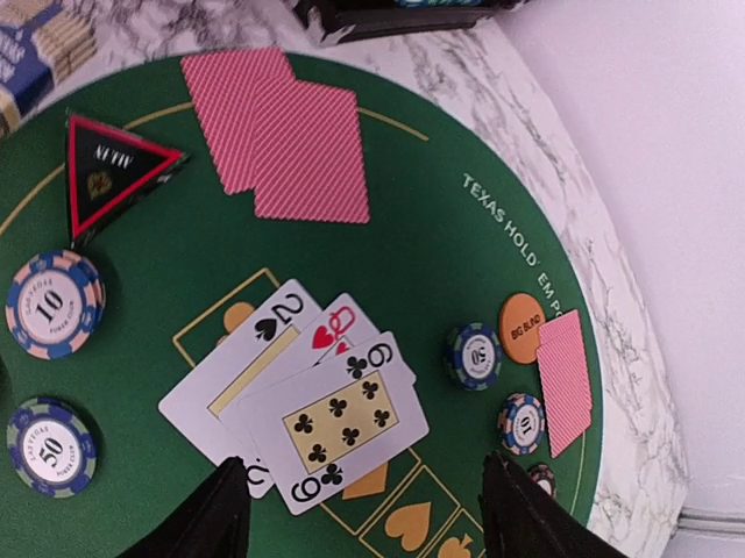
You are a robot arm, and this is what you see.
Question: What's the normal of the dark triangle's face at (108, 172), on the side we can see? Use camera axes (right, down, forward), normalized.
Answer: (0.50, -0.19, -0.85)

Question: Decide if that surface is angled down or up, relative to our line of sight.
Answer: up

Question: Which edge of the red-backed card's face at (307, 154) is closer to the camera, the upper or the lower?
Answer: lower

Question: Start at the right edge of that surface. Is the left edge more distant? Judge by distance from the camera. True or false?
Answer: false

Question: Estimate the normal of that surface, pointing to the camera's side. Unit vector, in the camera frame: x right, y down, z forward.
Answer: (0.50, -0.20, -0.85)

